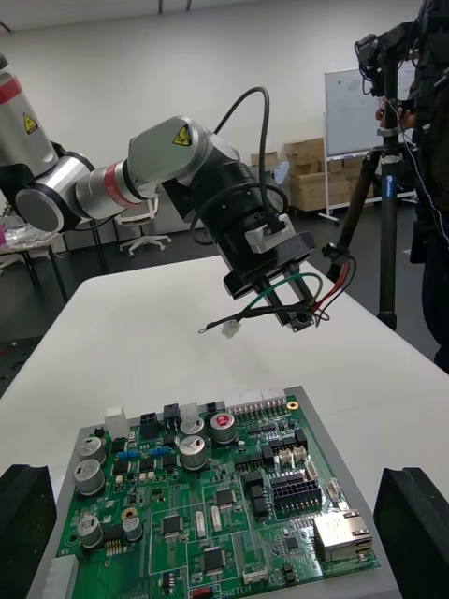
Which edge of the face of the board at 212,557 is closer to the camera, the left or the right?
Right.
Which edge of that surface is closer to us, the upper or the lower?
Lower.
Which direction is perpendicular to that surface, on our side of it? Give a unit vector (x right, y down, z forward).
x=-0.13, y=-0.91, z=-0.40
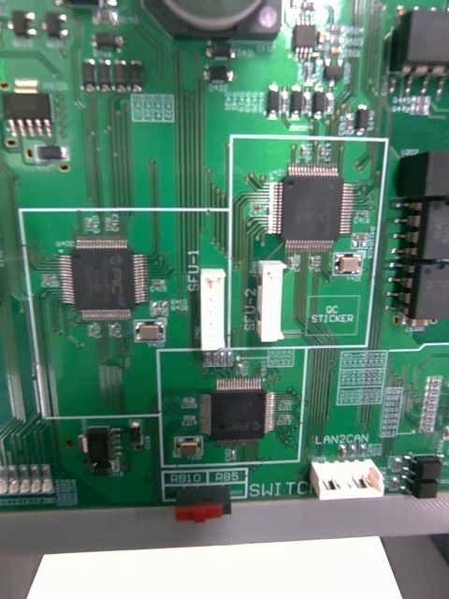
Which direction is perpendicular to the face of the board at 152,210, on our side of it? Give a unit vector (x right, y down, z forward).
x=0.08, y=0.24, z=-0.97
